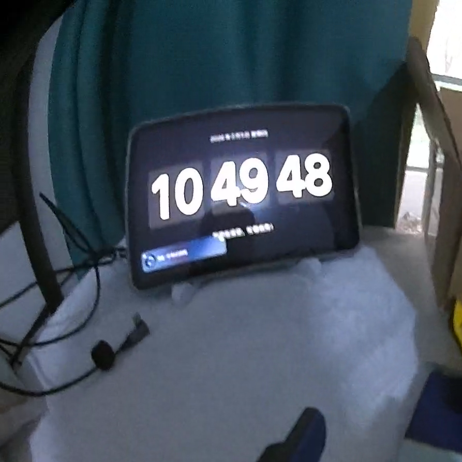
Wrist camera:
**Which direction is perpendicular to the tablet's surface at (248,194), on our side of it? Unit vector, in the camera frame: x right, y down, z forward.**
(-0.02, -0.14, -0.99)

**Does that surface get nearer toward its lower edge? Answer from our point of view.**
yes

